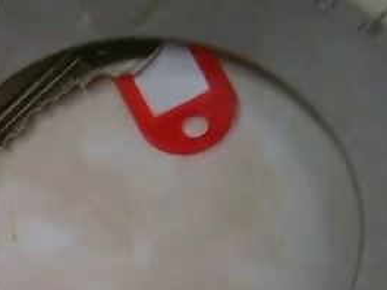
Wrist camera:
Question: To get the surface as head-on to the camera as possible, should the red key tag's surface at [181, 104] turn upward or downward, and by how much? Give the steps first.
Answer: Normal (right, down, forward): (0.09, -0.52, -0.85)
Result: turn it 35 degrees down

